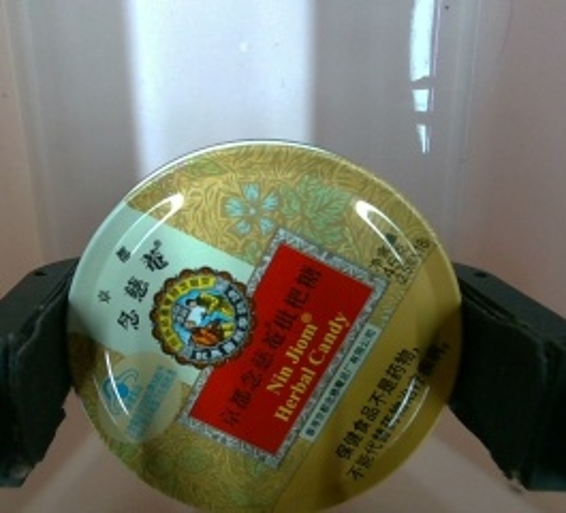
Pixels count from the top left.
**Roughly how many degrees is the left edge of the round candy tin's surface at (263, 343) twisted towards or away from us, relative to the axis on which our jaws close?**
1° away

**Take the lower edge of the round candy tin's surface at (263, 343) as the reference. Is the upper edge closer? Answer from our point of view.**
yes

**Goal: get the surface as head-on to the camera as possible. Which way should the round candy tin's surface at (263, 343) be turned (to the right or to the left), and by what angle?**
turn it 6° left

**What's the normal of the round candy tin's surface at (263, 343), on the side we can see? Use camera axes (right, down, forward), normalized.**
(0.13, 0.20, -0.97)

